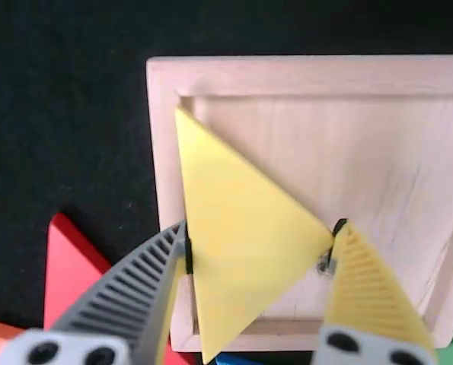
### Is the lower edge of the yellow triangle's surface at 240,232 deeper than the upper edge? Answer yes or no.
yes

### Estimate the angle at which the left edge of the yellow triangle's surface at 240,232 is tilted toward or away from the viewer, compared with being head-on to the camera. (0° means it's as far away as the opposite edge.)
2 deg toward

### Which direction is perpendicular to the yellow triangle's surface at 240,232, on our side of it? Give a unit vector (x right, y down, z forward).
(-0.01, 0.39, -0.92)

